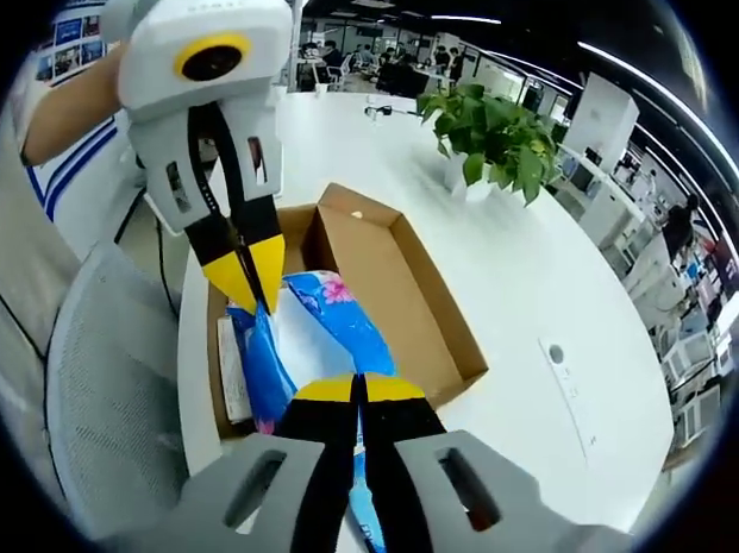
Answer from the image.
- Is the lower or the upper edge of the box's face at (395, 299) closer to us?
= The lower edge.
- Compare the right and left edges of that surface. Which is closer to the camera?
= The left edge.
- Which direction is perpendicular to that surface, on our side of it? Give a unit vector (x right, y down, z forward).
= (0.59, -0.60, -0.54)
